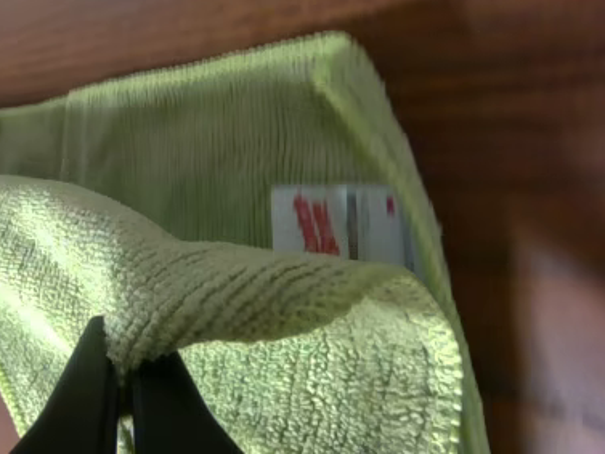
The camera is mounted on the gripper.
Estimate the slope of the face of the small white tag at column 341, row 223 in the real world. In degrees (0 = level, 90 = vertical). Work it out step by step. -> Normal (right, down, forward): x=-0.50, y=0.00, z=-0.87
Up: x=-0.53, y=0.08, z=-0.84
Result: 5 degrees
